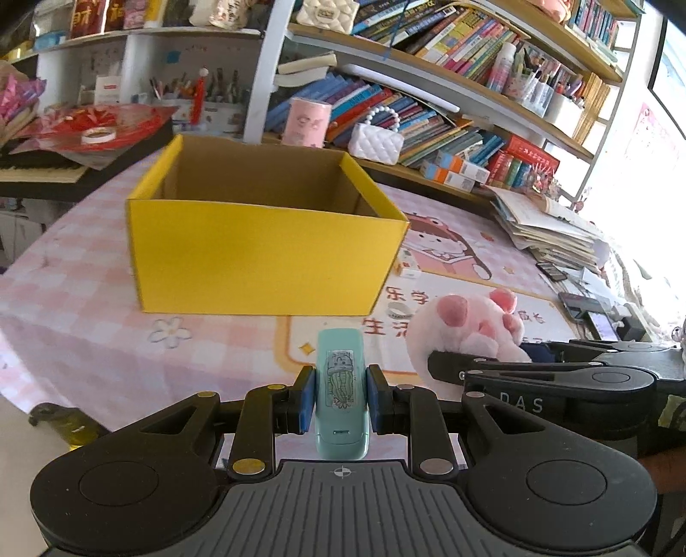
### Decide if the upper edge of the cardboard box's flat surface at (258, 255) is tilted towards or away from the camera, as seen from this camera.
towards

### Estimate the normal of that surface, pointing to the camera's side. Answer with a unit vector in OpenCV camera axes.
[0.26, 0.63, -0.73]

